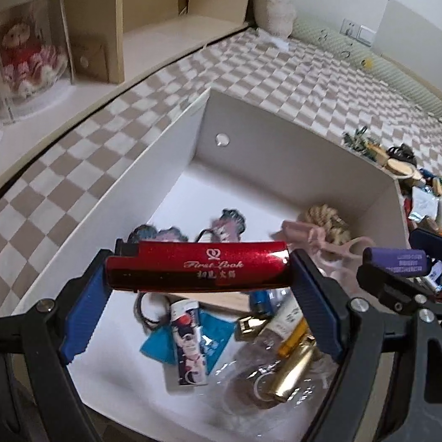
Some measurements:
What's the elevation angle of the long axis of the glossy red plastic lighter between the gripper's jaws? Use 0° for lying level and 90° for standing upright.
5°

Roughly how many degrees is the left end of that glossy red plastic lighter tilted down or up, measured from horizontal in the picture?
up by 1°

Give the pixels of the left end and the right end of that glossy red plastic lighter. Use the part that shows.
(105, 263) and (291, 266)

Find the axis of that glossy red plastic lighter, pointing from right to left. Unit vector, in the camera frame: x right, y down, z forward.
x=-0.99, y=-0.02, z=-0.16

